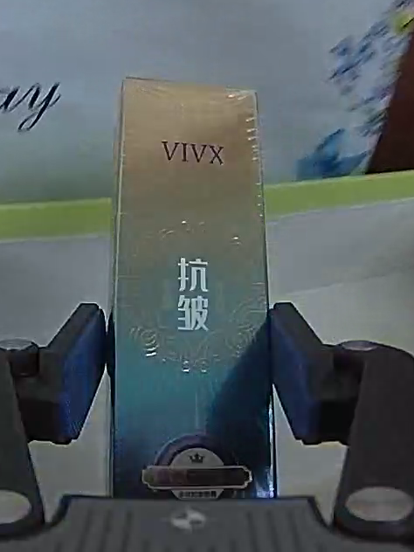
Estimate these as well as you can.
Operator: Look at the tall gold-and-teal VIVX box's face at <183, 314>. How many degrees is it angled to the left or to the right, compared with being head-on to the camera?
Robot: Right by 6 degrees.
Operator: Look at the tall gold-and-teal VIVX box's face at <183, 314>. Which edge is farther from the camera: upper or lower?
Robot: Upper.
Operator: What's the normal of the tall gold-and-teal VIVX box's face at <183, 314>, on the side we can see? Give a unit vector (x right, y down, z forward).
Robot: (0.14, -0.33, -0.93)
